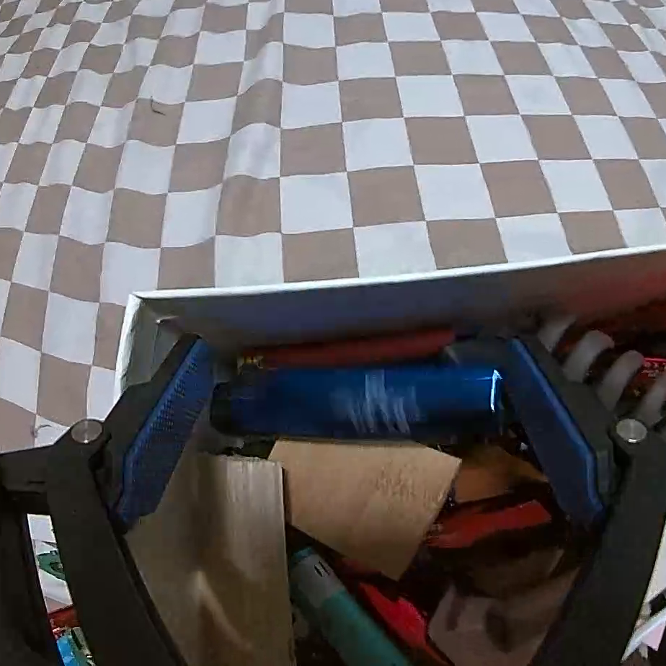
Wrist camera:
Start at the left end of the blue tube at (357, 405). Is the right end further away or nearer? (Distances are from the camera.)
nearer

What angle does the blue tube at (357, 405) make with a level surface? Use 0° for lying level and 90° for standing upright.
13°

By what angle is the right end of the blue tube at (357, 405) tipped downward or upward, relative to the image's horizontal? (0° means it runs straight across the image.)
0°

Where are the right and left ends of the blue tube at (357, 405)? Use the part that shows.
(503, 399) and (211, 397)

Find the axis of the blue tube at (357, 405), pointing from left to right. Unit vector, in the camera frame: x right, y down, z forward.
[0.95, -0.03, -0.30]

